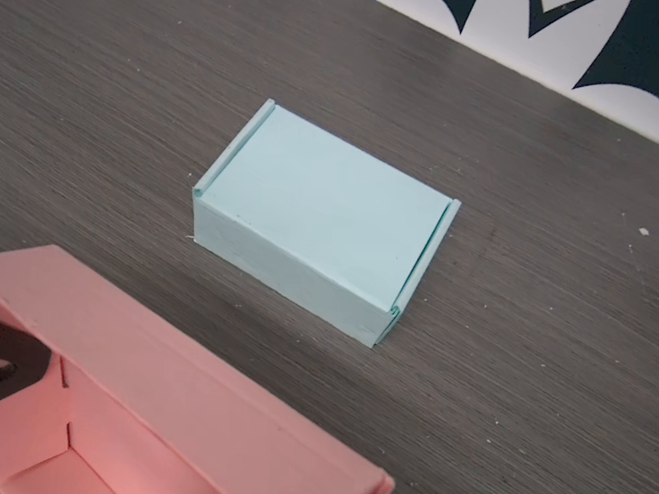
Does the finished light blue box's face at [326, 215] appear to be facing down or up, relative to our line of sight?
Up
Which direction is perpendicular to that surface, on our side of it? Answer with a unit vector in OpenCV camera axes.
[0.22, -0.60, -0.77]
